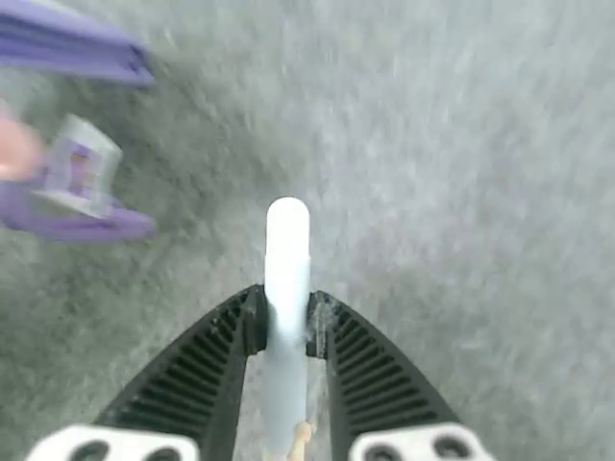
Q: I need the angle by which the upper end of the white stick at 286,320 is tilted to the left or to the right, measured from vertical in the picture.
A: right by 2 degrees
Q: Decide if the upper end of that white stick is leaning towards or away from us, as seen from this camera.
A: towards
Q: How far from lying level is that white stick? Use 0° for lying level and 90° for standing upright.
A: 20 degrees
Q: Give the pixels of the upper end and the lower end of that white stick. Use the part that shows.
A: 290,198 and 282,458
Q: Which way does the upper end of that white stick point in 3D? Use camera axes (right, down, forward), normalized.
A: [0.03, -0.99, -0.15]
